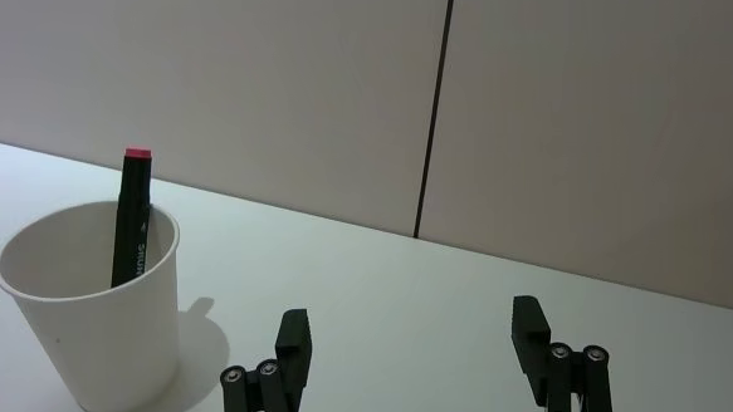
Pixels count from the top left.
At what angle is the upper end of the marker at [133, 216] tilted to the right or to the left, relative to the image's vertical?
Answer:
Right by 5°
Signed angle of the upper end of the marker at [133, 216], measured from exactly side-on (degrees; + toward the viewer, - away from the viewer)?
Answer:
6
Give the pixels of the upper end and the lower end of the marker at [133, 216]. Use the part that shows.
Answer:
[139, 148] and [127, 286]
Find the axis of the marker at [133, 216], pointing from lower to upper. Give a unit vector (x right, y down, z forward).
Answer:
[0.08, -0.99, -0.06]
